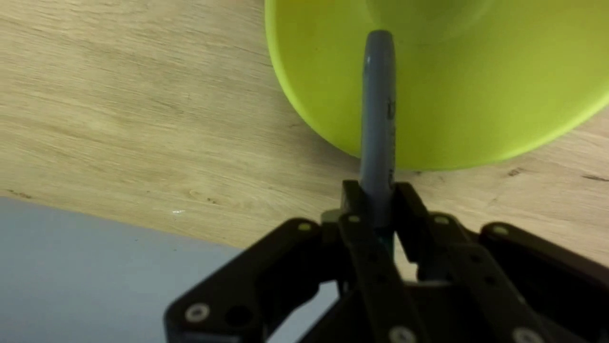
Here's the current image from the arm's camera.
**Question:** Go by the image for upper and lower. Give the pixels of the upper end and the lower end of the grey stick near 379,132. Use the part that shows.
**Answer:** 379,30 and 378,228

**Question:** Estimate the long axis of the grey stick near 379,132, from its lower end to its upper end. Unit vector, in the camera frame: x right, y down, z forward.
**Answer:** [0.01, -1.00, 0.00]

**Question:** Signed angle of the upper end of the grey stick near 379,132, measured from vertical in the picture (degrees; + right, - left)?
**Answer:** 0

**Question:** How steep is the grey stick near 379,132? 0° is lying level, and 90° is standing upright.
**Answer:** 46 degrees

